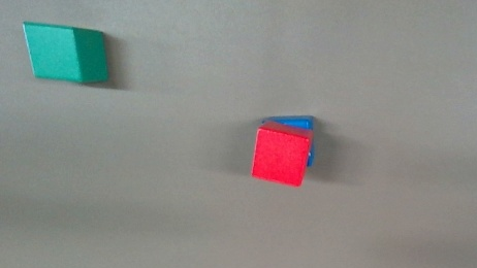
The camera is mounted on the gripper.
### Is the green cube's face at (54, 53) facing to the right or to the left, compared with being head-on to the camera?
left

